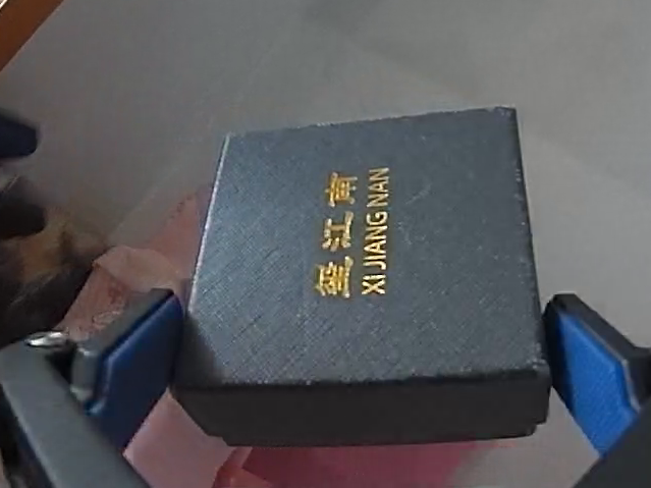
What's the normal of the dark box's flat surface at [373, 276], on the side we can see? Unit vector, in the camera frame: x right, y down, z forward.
x=-0.21, y=-0.59, z=-0.78

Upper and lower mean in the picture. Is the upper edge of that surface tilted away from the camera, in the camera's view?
Yes

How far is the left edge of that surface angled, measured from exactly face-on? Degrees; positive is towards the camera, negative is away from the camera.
-11

